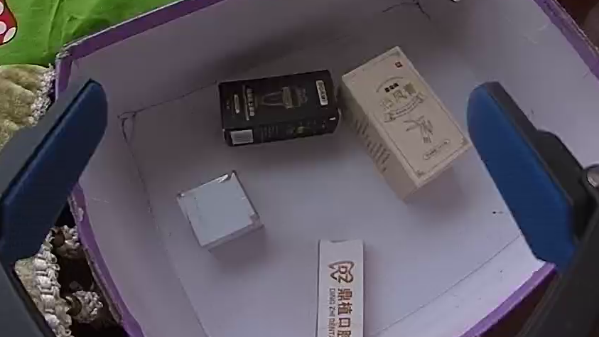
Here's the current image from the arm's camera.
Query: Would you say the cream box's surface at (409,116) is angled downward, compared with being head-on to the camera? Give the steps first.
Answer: Normal (right, down, forward): [0.05, -0.25, -0.97]
Result: No.
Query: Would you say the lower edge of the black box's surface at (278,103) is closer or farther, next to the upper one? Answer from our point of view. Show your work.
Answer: Normal (right, down, forward): [0.05, -0.28, -0.96]
Result: Closer.
